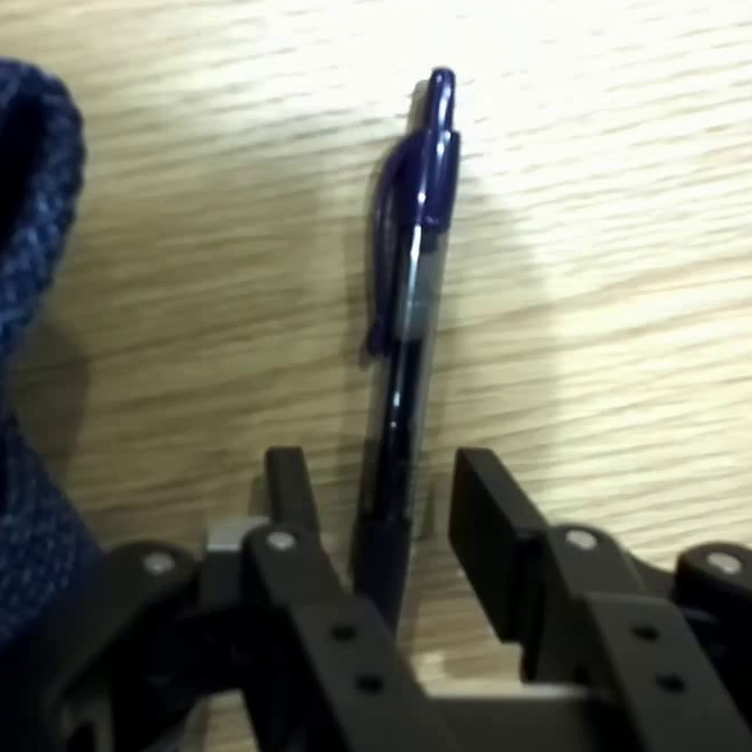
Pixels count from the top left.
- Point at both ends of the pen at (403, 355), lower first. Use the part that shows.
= (376, 627) and (432, 68)
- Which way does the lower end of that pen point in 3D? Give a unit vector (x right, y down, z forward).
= (-0.09, 0.98, 0.17)
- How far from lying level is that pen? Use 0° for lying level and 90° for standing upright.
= 1°
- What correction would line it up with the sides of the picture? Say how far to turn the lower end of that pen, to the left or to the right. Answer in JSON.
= {"turn": "right", "degrees": 6}
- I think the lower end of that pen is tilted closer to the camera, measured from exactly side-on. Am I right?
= nope
